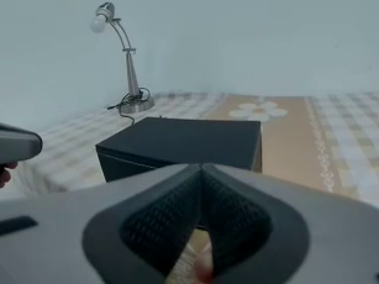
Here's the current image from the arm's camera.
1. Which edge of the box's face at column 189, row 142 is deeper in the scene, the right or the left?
left
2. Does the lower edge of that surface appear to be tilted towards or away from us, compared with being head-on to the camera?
towards
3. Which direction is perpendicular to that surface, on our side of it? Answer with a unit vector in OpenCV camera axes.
x=-0.12, y=-0.88, z=-0.47
